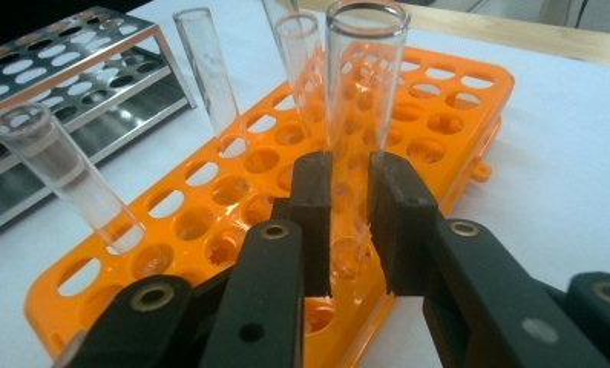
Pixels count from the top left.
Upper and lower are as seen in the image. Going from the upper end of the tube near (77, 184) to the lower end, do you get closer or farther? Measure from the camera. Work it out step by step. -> Ends: lower (134, 246); upper (8, 109)
Axis, upper to lower (right, down, forward): (0.06, 0.63, 0.77)
Result: farther
